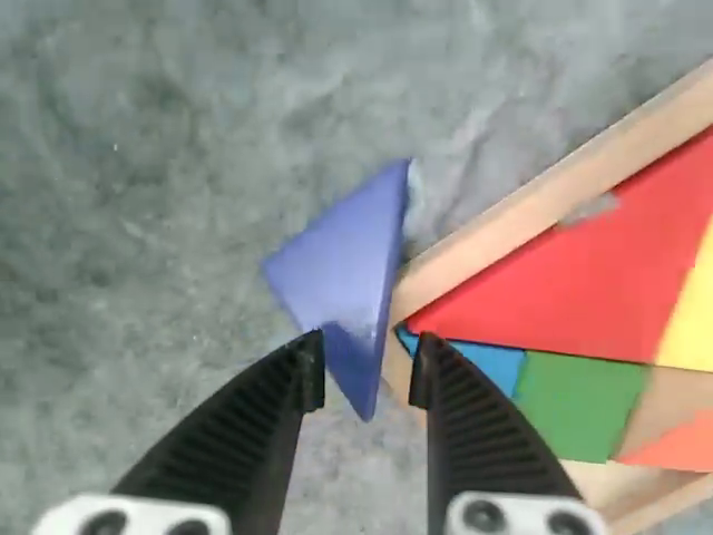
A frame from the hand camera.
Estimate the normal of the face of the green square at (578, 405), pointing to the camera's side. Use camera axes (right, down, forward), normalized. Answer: (0.02, 0.38, -0.92)
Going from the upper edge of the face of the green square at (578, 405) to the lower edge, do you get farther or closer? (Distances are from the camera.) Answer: farther
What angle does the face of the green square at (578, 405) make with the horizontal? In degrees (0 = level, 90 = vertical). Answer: 2°
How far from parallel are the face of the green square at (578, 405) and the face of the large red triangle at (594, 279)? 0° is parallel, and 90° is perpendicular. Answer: 1°
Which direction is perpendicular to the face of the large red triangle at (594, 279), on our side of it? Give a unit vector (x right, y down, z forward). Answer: (0.00, 0.37, -0.93)
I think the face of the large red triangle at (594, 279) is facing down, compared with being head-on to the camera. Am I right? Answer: yep
